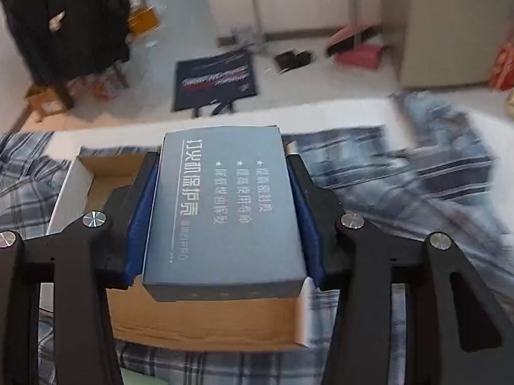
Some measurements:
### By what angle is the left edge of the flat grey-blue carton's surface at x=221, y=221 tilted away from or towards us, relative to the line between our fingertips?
3 deg away from us

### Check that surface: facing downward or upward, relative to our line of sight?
Upward

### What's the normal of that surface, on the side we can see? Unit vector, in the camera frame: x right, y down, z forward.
(0.04, -0.54, -0.84)

